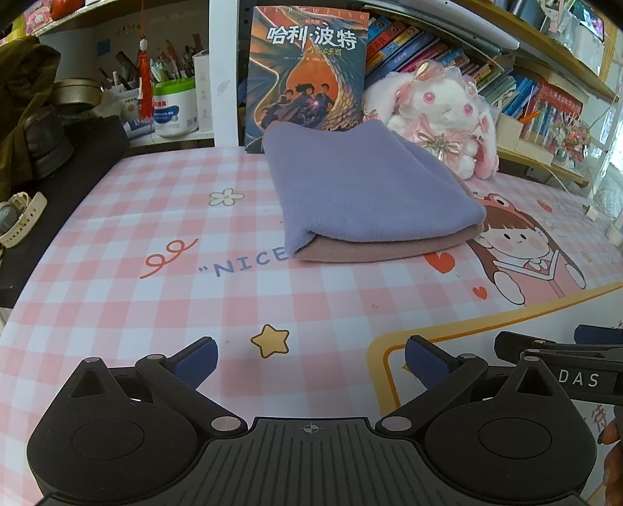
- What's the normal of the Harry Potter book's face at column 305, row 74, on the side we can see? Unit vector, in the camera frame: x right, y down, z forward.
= [-0.08, 0.44, -0.89]
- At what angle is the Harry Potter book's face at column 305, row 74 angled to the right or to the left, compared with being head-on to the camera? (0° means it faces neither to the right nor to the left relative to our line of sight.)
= 6° to the left
